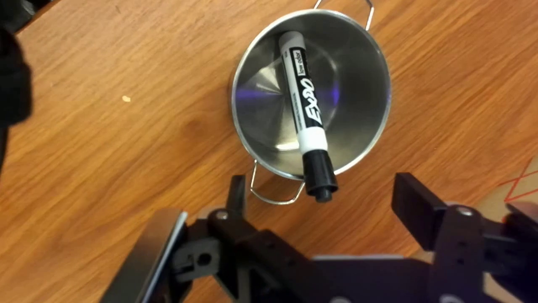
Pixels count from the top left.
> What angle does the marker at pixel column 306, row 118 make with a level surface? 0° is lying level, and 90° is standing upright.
35°.
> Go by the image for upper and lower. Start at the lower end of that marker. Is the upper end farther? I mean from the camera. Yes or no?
Yes.
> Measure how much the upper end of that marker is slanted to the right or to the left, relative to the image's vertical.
12° left.
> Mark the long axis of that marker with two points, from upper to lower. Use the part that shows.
column 288, row 31 and column 324, row 202
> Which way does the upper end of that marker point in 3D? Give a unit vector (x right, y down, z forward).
x=-0.13, y=-0.91, z=0.39
